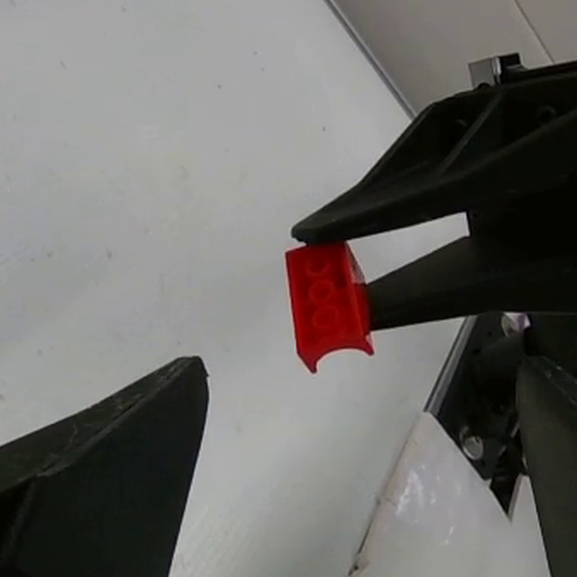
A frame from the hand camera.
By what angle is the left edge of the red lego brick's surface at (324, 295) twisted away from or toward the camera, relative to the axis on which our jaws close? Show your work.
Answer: Normal (right, down, forward): [-0.13, -0.49, -0.86]
Line between the fingertips: [0.99, -0.01, -0.14]
Result: 0 degrees
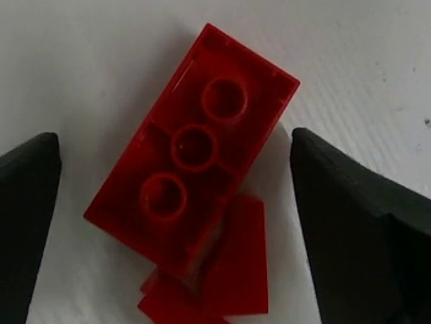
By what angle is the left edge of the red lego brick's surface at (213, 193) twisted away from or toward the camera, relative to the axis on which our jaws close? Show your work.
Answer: Normal (right, down, forward): [0.09, 0.09, -0.99]
Line between the fingertips: [1.00, -0.02, 0.04]
Result: toward the camera by 3 degrees
